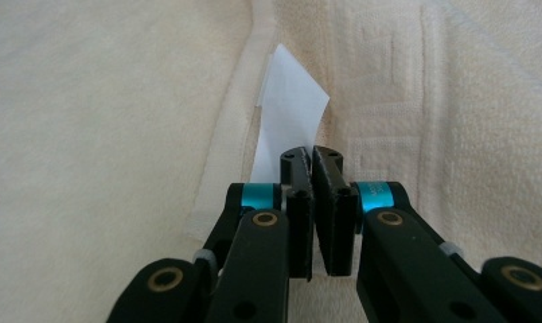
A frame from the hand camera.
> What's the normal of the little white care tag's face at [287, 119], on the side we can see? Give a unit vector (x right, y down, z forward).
(-0.08, -0.32, -0.94)
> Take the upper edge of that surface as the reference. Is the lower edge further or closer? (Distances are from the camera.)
Closer.
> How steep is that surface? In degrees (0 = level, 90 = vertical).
7°.
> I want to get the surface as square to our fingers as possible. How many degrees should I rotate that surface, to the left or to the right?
Turn it right by 5°.
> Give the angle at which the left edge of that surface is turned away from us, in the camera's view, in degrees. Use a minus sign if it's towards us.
2
